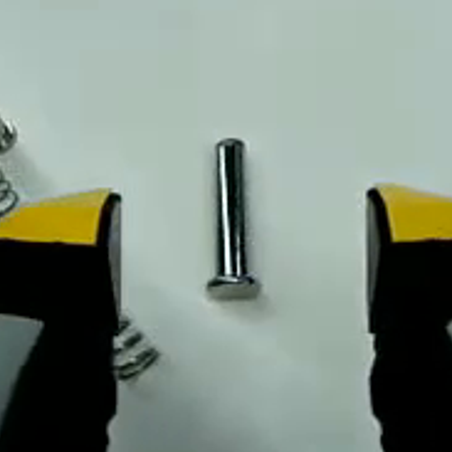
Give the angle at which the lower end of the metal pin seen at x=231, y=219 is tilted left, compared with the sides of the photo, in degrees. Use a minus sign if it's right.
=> -2
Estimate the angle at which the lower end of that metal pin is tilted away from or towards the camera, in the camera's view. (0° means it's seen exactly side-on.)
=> towards the camera by 31°
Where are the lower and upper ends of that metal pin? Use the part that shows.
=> x=234, y=298 and x=228, y=139
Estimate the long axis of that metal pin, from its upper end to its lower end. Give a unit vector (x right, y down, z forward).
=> (0.02, 0.87, -0.48)
